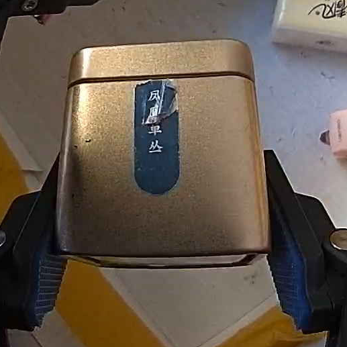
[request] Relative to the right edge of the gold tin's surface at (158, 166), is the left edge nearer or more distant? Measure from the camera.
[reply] more distant
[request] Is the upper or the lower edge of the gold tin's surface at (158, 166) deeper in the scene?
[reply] upper
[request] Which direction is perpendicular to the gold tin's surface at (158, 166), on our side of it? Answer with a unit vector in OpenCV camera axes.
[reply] [-0.10, -0.21, -0.97]
